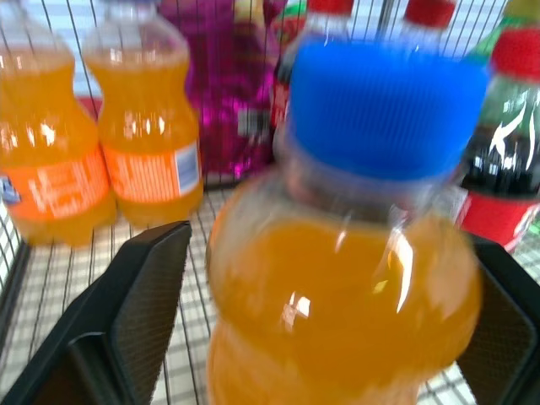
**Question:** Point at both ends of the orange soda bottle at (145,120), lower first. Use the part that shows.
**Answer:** (164,223) and (125,0)

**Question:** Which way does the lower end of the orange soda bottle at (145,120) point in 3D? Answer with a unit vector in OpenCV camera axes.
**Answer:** x=0.02, y=0.90, z=0.43

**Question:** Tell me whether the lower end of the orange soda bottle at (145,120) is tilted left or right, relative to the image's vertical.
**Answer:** right

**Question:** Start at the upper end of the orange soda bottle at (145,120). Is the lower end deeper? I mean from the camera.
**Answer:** yes

